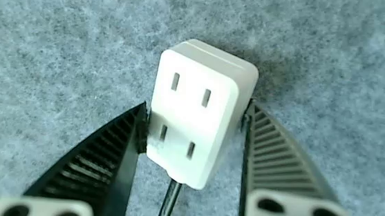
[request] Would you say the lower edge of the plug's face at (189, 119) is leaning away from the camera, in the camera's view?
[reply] Yes.
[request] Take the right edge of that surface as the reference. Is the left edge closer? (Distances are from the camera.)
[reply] No.
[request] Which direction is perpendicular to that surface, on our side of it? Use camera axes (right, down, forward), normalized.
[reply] [-0.39, 0.38, -0.84]
